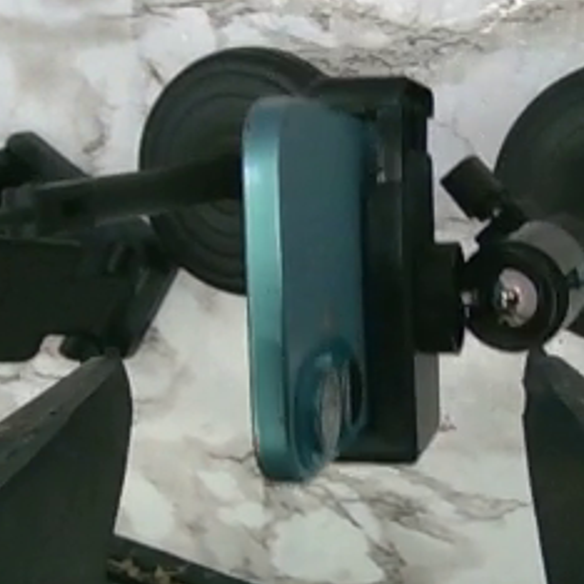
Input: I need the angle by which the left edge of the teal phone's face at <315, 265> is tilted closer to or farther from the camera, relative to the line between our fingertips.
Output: Closer by 71°
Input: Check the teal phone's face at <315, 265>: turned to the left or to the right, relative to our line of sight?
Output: Right
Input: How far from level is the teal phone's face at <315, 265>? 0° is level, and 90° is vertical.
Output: 85°
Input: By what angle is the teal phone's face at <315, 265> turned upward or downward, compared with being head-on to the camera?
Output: Up by 4°
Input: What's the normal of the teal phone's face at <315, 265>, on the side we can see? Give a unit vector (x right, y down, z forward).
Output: (0.92, -0.01, -0.39)
